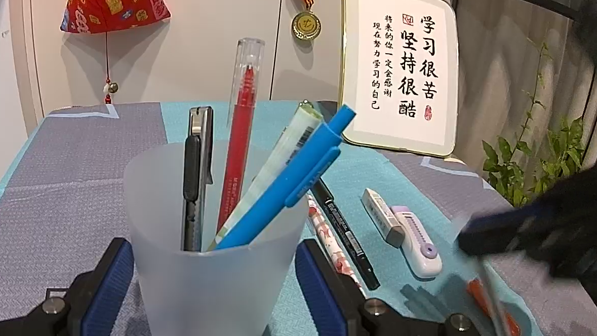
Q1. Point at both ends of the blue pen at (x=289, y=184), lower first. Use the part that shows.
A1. (x=222, y=255) and (x=352, y=110)

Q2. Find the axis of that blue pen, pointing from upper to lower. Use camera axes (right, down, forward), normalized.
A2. [-0.65, 0.73, 0.21]

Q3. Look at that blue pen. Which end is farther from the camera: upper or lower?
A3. lower

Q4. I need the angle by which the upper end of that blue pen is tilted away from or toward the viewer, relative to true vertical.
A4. away by 15 degrees

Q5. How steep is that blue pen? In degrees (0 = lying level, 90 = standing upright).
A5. 58 degrees

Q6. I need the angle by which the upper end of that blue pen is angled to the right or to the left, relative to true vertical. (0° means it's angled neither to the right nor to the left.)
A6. right by 29 degrees

